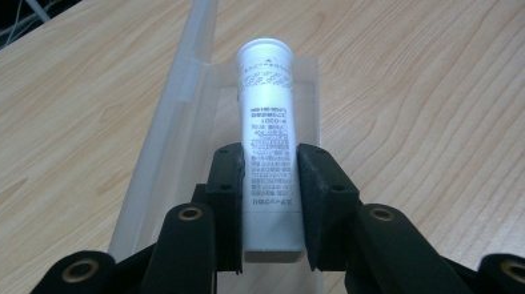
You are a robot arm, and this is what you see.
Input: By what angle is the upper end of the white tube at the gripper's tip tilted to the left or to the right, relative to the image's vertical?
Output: 4 degrees left
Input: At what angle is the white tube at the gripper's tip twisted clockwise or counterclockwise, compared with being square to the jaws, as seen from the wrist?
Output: 2 degrees CCW
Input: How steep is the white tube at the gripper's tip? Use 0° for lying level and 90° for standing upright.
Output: 8 degrees
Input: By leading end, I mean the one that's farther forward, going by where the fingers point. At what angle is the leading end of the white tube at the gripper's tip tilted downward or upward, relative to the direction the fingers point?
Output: 50 degrees up
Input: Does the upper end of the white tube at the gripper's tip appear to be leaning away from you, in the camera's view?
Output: Yes
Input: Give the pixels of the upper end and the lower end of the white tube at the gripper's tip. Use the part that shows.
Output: (262, 38) and (278, 256)
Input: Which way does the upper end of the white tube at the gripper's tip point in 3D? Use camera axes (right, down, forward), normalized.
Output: [-0.05, -0.90, 0.43]
